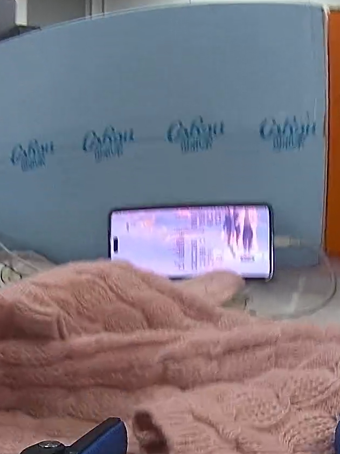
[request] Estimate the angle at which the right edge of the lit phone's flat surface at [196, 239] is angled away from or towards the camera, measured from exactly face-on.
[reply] 7° towards
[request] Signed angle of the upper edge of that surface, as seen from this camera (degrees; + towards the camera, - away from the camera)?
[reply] -7
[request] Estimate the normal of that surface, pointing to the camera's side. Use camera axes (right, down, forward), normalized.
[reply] (-0.19, -0.14, -0.97)
